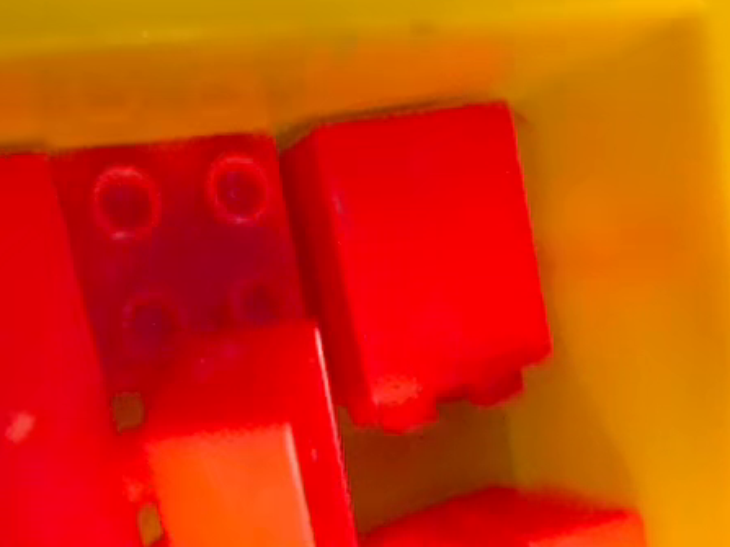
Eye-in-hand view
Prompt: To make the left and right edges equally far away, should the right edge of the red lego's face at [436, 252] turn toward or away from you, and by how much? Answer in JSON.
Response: {"turn": "toward", "degrees": 21}

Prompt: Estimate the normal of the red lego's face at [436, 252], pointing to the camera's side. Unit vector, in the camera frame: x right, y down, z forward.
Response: x=0.30, y=-0.02, z=-0.95

